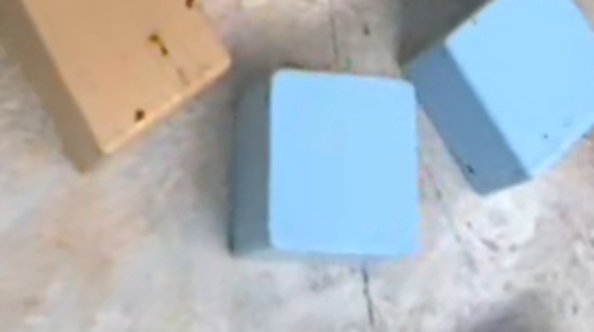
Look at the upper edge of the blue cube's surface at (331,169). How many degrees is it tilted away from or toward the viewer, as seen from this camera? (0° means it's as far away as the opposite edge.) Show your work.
Normal (right, down, forward): x=0.25, y=-0.10, z=-0.96
Result: Away by 6 degrees

